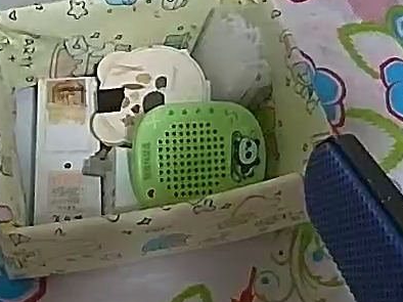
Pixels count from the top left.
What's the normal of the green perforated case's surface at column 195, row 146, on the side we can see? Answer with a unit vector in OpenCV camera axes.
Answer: x=0.43, y=-0.03, z=-0.90
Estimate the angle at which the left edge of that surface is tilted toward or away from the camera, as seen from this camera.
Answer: Toward the camera by 25°.
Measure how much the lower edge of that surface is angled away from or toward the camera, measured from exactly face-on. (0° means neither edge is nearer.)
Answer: Toward the camera by 3°.
